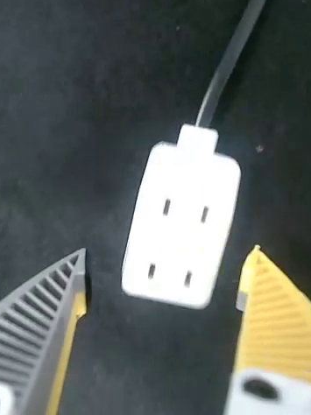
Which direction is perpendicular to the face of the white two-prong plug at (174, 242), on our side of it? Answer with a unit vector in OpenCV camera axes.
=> [0.03, 0.20, -0.98]
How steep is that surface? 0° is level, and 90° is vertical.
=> 3 deg
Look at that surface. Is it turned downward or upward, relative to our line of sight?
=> downward
